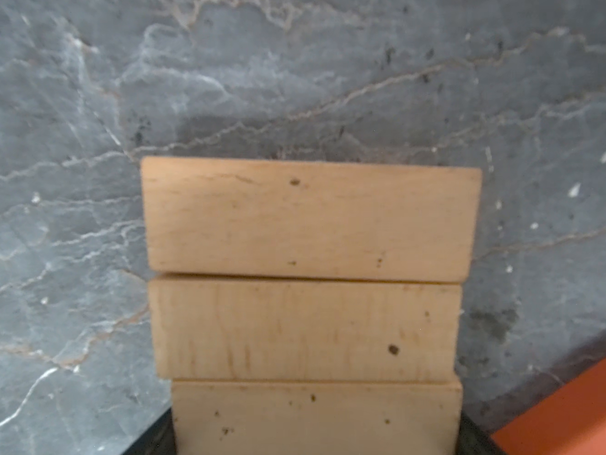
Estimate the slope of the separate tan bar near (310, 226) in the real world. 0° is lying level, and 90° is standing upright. 0 deg
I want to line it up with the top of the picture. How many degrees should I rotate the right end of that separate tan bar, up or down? Turn it up by 4 deg
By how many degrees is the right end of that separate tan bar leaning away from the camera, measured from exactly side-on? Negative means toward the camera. -1
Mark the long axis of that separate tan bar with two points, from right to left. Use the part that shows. (475, 238) and (139, 213)
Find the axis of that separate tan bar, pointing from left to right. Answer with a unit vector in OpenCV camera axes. x=1.00, y=0.07, z=-0.04
